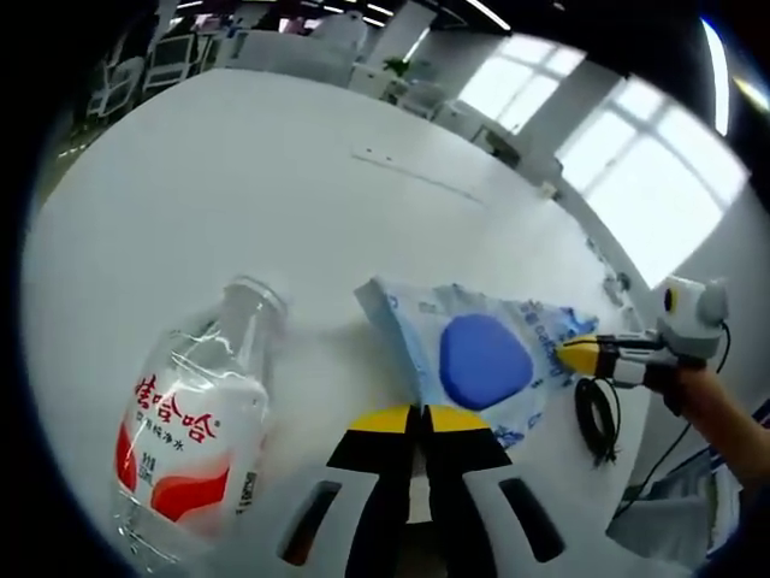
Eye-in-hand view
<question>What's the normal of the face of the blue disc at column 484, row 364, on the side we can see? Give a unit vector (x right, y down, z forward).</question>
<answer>[0.43, -0.51, -0.75]</answer>
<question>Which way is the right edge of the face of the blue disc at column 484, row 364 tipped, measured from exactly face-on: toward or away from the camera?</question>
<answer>away</answer>
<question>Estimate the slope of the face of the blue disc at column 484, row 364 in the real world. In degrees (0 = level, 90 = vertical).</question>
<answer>5°</answer>
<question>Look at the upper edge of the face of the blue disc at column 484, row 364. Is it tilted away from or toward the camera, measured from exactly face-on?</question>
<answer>away</answer>
